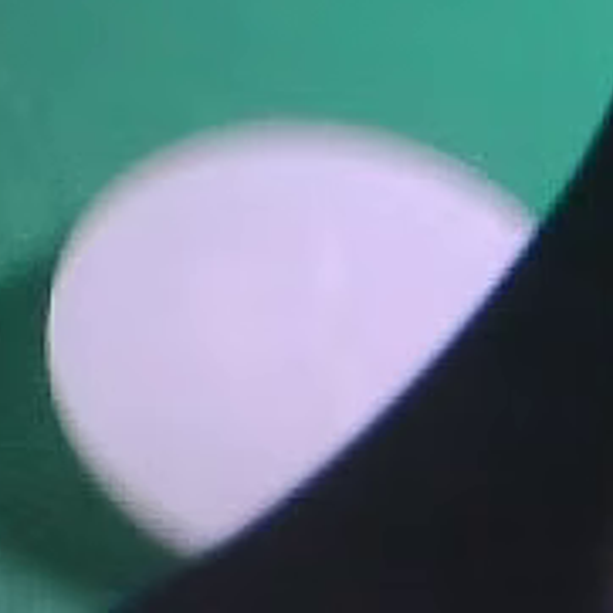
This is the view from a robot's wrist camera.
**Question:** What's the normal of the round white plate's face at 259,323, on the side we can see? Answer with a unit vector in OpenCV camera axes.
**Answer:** x=0.18, y=-0.69, z=-0.70

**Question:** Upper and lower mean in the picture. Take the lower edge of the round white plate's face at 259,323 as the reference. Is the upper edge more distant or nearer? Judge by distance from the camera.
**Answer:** more distant

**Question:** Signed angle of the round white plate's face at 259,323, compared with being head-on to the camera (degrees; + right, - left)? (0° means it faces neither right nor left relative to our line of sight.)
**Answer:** 13

